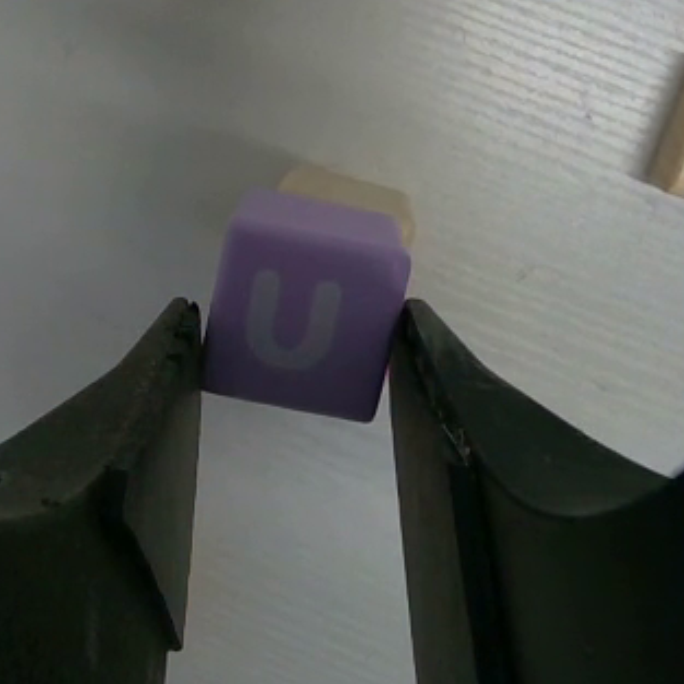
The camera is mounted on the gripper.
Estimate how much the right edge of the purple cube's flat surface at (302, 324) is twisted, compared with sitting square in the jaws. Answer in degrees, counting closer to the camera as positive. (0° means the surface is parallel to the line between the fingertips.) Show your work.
Normal (right, down, forward): [0.02, 0.38, -0.92]
Line between the fingertips: [1.00, -0.01, 0.04]
Result: 1
